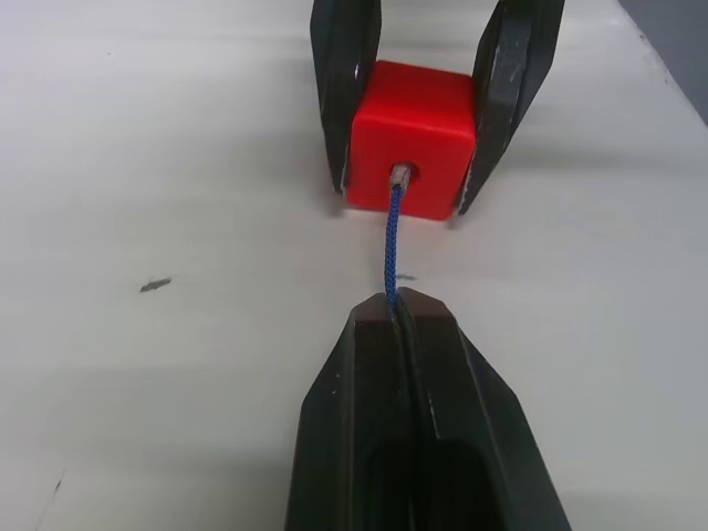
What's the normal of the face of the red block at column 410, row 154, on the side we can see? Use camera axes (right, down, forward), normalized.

[-0.20, 0.74, -0.64]

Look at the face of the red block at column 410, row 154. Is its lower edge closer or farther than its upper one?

Farther

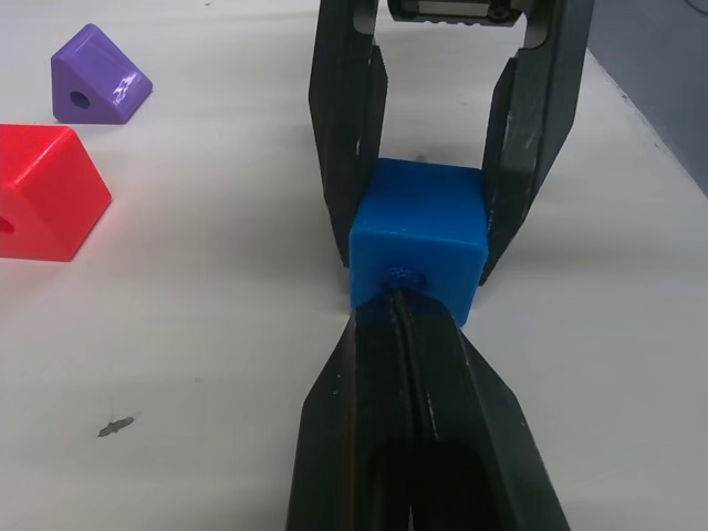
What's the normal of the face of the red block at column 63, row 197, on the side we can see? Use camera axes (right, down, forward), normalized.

[0.99, 0.10, -0.13]

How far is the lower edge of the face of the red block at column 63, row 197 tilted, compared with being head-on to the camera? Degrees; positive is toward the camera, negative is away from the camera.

-4

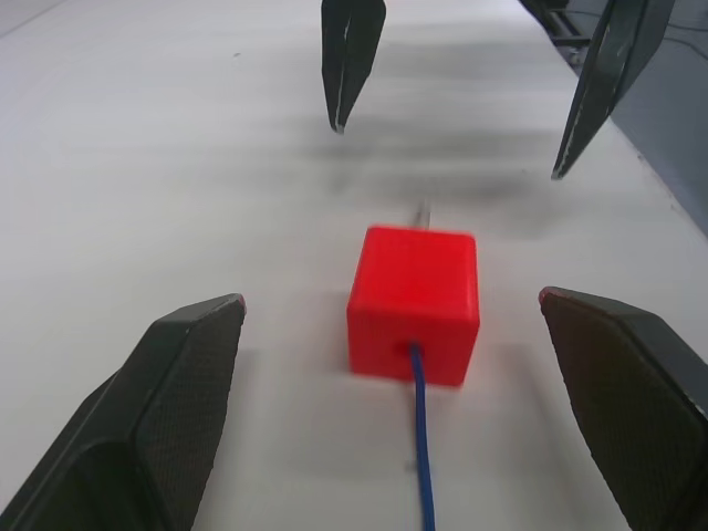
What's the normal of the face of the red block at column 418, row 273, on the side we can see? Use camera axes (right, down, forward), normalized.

[-0.04, -0.68, -0.73]

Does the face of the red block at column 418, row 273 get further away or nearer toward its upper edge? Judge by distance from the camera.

Further away

